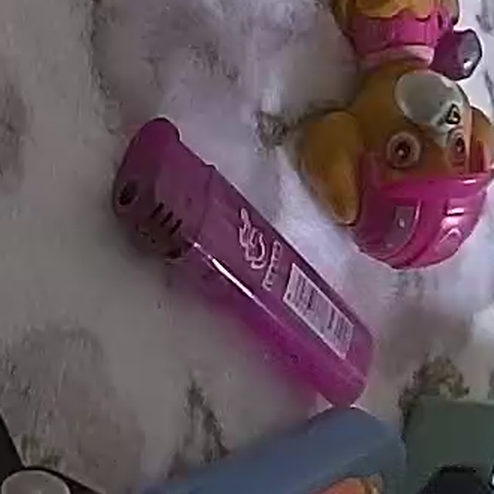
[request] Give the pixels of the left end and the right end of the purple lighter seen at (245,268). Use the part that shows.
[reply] (120,151) and (366,389)
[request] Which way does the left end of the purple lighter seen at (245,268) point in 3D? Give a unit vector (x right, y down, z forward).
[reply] [-0.58, -0.54, -0.61]
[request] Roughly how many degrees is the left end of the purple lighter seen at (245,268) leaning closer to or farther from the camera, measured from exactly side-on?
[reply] Closer to the camera by 40 degrees.
